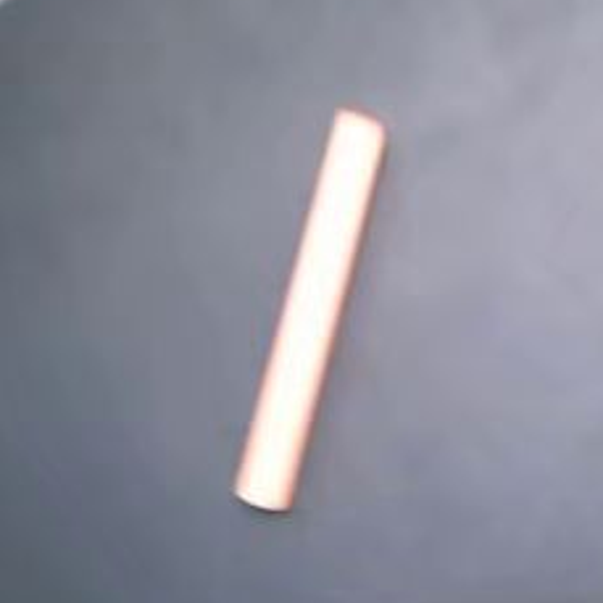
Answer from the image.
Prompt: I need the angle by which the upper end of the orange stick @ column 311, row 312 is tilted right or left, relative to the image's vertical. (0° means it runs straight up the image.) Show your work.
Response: Ends: upper column 365, row 114; lower column 258, row 508
Result: 15 deg right

